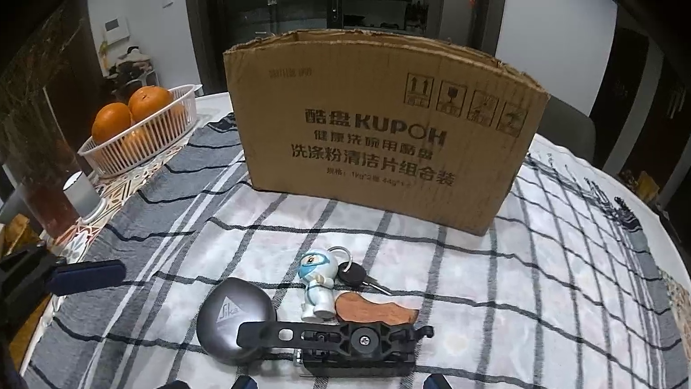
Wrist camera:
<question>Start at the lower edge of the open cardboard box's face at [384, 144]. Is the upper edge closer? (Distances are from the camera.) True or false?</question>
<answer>true</answer>
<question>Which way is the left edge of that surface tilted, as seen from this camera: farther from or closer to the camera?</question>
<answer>farther</answer>
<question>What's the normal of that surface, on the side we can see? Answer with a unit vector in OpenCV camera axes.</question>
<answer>[-0.26, 0.62, -0.74]</answer>
